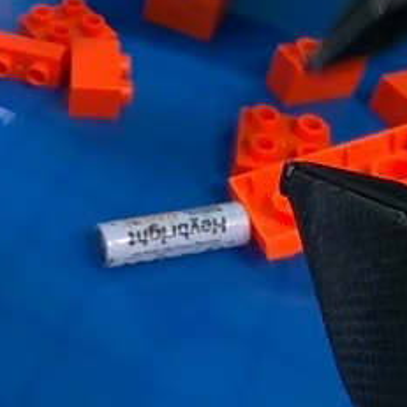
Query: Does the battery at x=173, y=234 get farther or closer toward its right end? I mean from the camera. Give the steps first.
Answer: Ends: right x=249, y=220; left x=100, y=248
Axis, left to right (right, down, forward): (0.89, -0.18, 0.41)
Result: farther
